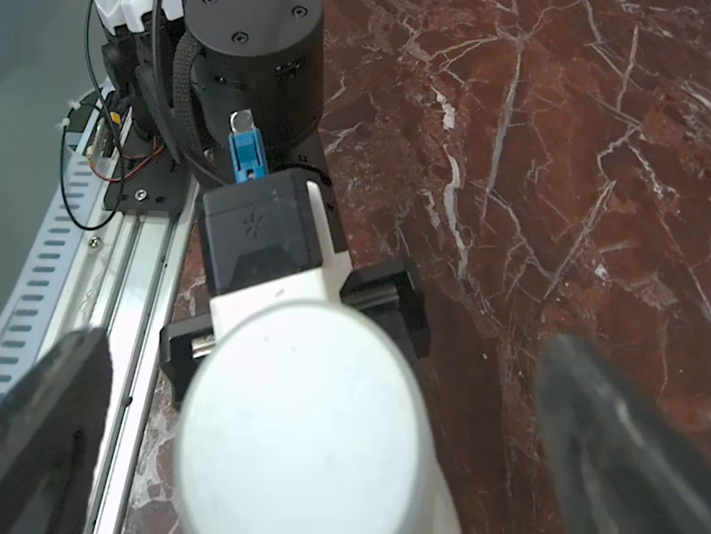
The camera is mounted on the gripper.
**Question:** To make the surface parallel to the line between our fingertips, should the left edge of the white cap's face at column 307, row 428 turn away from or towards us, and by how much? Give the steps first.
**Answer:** Normal (right, down, forward): x=-0.04, y=-0.41, z=-0.91
Line between the fingertips: x=1.00, y=0.00, z=0.06
Result: Turn it towards us by 5 degrees.

